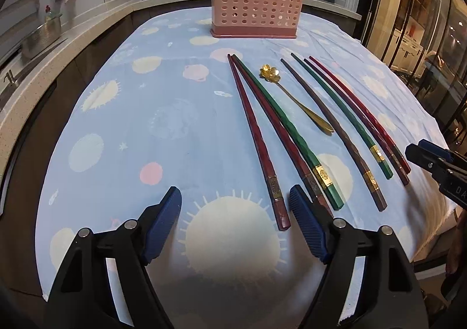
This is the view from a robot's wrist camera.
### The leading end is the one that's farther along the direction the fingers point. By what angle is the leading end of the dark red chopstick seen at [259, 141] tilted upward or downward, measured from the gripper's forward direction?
Up by 37 degrees

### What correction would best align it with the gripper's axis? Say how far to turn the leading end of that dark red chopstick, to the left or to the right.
Turn it right by 13 degrees

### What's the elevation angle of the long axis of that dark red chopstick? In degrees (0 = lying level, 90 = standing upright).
0 degrees

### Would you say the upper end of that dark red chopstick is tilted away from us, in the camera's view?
Yes

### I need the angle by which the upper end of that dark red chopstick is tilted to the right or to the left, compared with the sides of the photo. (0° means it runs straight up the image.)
Left by 18 degrees

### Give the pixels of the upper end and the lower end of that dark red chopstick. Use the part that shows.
[227, 54] and [286, 230]

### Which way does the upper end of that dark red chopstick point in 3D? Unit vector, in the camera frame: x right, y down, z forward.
[-0.18, -0.85, 0.49]

